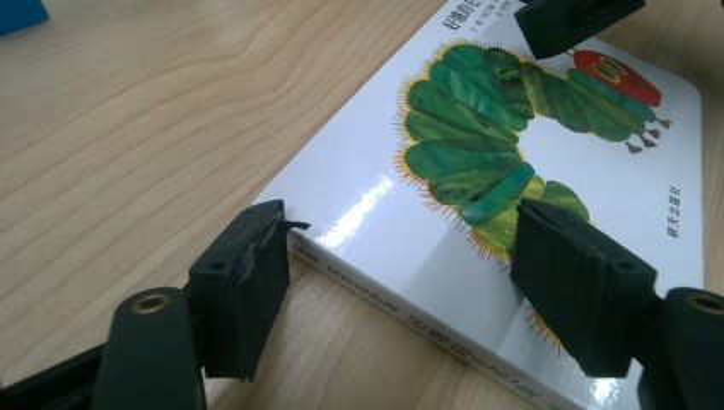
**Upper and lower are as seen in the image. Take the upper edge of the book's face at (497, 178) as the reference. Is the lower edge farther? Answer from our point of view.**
No

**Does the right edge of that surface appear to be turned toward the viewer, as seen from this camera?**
No

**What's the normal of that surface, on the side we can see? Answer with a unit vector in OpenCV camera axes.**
x=0.16, y=-0.51, z=-0.84

